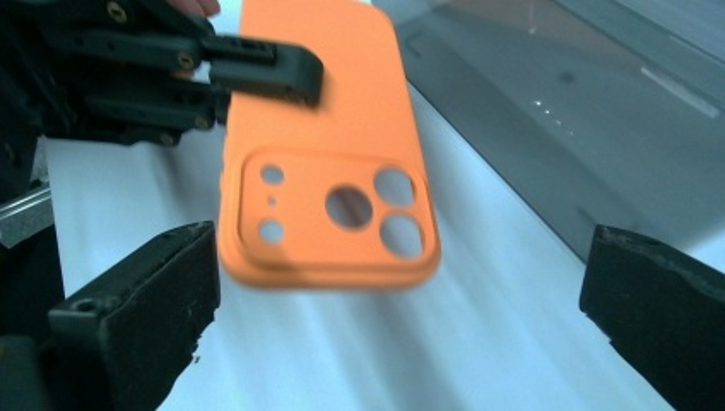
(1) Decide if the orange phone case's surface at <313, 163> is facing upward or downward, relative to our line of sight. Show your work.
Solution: Normal (right, down, forward): [0.24, -0.52, -0.82]
Result: up
